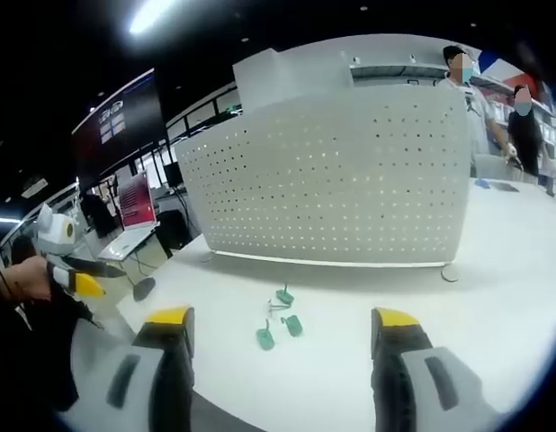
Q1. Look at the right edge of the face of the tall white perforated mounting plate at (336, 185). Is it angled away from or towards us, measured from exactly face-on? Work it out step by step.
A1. Normal (right, down, forward): (-0.41, 0.43, -0.80)
Result: Towards.

